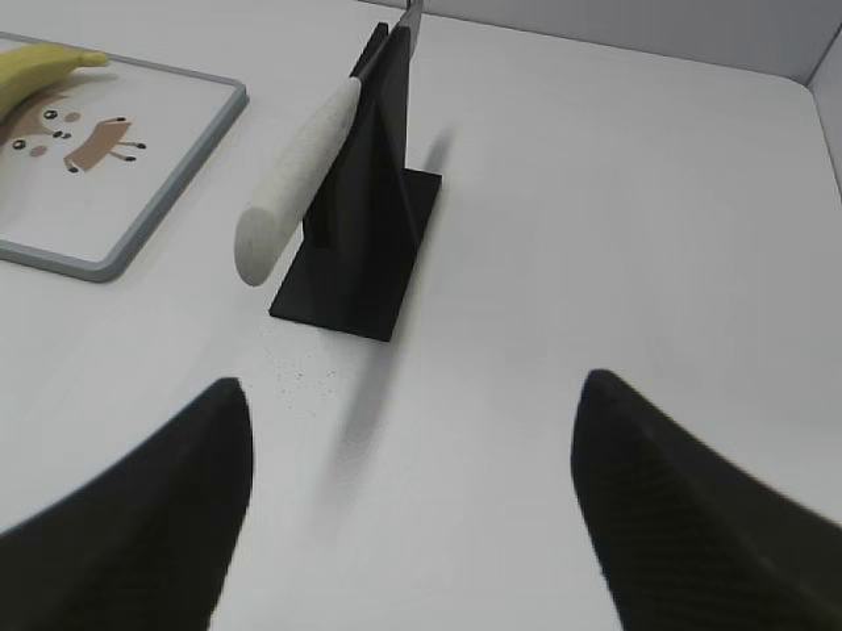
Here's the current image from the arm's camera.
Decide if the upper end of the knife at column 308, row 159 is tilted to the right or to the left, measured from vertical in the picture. Right
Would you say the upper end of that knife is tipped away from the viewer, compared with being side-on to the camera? Yes
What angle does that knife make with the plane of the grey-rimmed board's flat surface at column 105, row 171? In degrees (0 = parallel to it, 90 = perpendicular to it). 4°
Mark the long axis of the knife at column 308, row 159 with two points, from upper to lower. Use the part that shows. column 385, row 37 and column 233, row 275
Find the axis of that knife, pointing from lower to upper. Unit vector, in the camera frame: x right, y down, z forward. [0.24, -0.72, 0.65]
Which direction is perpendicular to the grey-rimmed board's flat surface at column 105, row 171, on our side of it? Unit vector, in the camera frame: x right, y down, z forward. [0.05, -0.59, -0.80]
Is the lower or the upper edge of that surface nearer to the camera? Lower
